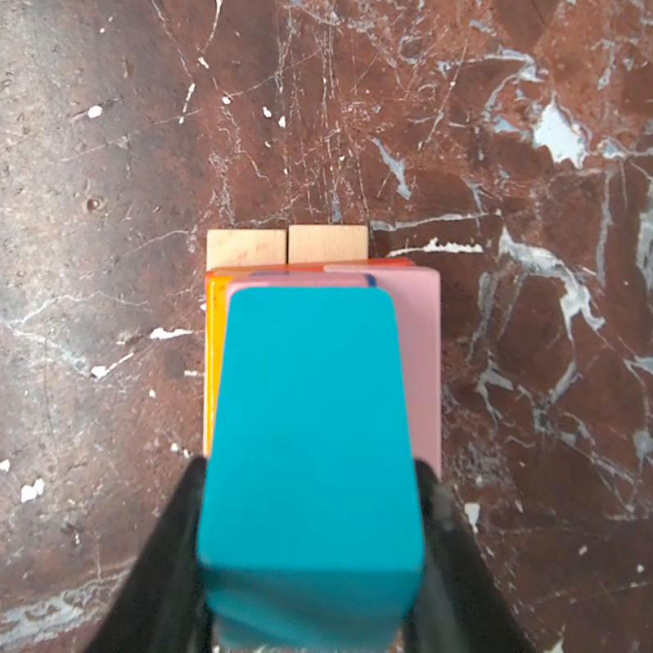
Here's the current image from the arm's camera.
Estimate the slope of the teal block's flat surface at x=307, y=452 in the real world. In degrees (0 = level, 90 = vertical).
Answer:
46 degrees
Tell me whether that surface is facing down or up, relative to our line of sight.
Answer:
up
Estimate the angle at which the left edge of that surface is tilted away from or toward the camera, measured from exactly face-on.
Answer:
toward by 1 degree
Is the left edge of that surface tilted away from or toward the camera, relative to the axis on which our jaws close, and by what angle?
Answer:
0 degrees
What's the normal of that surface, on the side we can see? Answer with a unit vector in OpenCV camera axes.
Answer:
x=0.04, y=-0.59, z=-0.80
